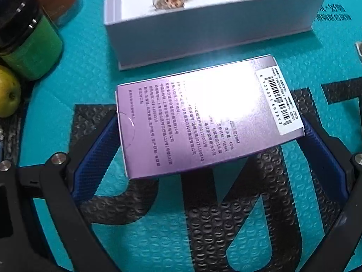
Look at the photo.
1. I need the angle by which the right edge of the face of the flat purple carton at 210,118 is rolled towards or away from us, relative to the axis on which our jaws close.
Away by 1 degree
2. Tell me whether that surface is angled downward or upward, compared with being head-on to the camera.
Up
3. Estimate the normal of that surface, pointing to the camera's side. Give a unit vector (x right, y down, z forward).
x=-0.08, y=-0.14, z=-0.99
